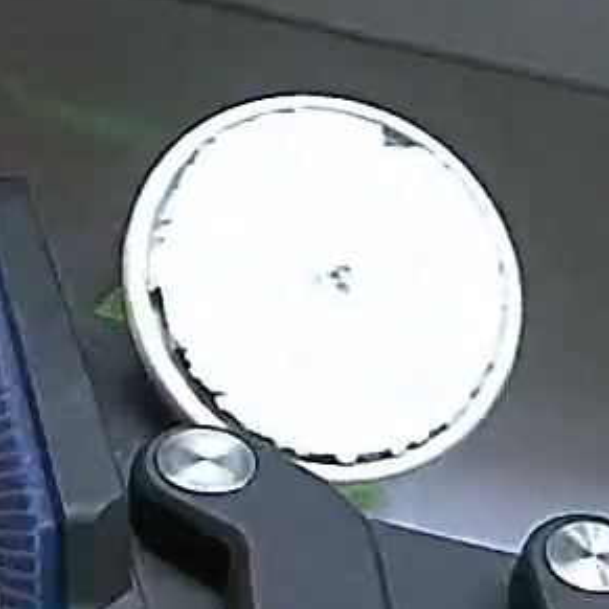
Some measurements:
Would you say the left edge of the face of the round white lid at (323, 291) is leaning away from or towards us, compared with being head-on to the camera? towards
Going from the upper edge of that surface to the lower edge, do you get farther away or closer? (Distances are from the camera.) closer
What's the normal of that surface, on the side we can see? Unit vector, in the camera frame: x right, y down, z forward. x=0.31, y=-0.36, z=-0.88
